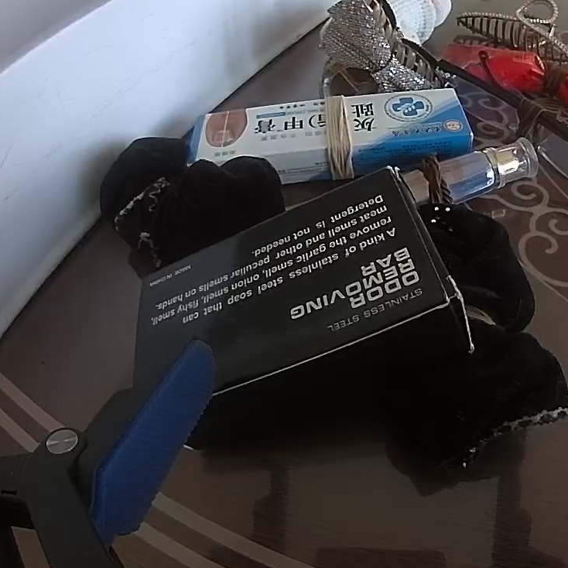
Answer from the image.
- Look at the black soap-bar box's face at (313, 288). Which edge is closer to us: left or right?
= Right.
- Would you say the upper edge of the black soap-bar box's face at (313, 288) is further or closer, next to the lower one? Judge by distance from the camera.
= Further.
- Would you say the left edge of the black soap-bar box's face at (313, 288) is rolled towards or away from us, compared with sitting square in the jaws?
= Away.
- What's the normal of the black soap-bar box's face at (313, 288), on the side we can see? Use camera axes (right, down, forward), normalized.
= x=-0.46, y=-0.53, z=-0.71
